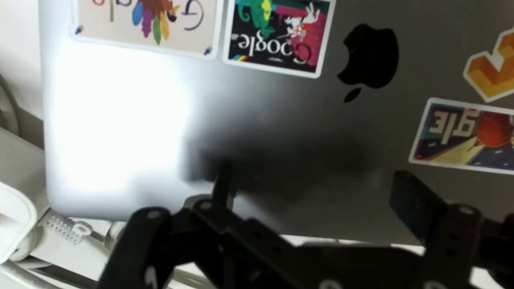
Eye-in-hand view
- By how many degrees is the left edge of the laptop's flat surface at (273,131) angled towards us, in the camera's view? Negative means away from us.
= 6
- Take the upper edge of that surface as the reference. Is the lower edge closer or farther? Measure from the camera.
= Farther
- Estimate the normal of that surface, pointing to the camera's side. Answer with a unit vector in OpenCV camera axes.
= x=0.05, y=0.35, z=-0.94
